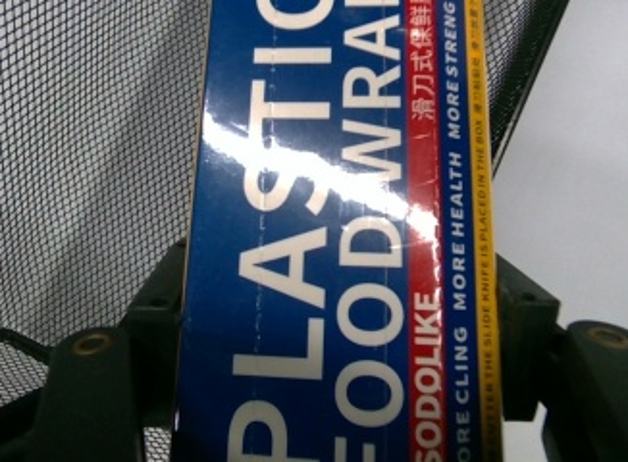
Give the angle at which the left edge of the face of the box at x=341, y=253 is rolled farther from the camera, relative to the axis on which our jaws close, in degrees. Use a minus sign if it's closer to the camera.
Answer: 5
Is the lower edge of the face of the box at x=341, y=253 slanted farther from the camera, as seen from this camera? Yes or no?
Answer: No
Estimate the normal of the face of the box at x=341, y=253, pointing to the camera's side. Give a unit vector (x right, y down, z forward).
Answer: [-0.03, -0.19, -0.98]
